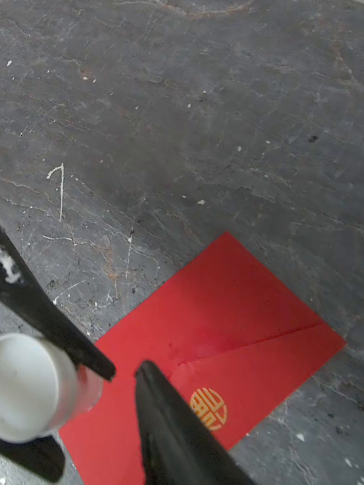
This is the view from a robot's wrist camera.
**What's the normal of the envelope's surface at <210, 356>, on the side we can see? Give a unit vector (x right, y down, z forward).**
[0.06, -0.35, -0.94]

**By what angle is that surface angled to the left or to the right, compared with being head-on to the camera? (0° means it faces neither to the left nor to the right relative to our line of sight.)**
to the right by 7°

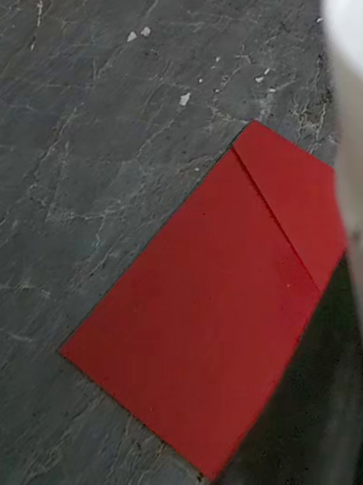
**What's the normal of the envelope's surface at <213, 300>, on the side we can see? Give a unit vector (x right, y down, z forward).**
[-0.25, -0.37, -0.89]

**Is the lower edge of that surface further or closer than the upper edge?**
closer

